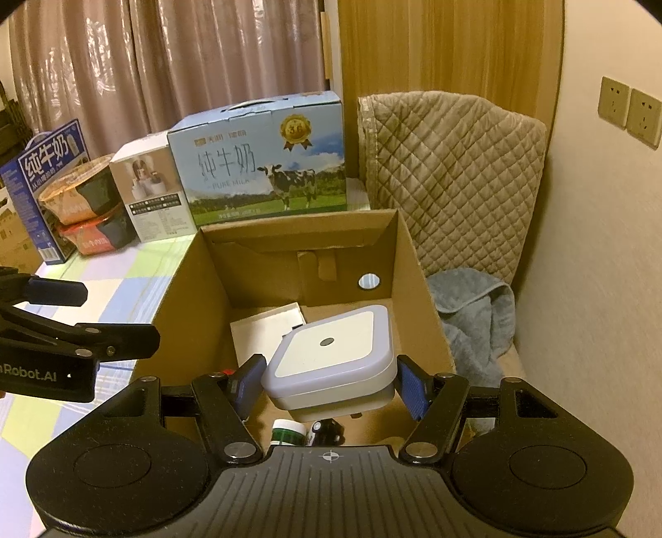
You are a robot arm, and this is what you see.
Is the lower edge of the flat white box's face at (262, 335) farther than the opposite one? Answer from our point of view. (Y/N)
N
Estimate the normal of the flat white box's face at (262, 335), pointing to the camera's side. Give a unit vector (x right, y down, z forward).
[-0.02, -0.72, -0.69]
